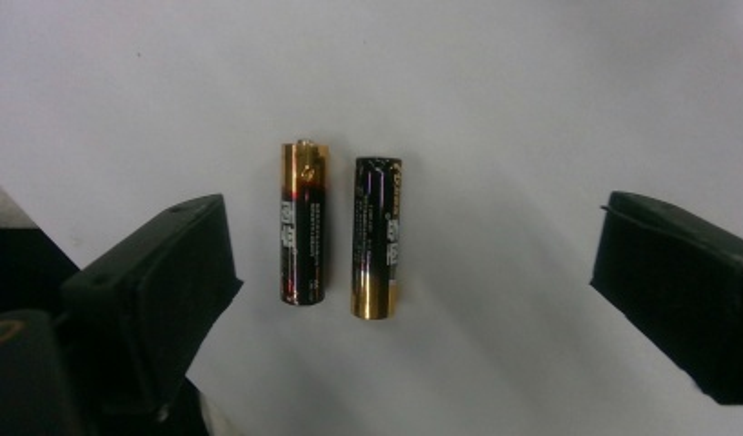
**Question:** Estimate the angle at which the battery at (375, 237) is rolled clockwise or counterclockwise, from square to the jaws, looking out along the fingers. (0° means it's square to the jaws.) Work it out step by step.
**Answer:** Ends: upper (380, 158); lower (371, 319)
Axis, lower to upper (right, down, forward): x=0.06, y=-0.99, z=-0.15
Fingers: x=0.03, y=-0.31, z=0.95
Result: CW by 3 degrees.

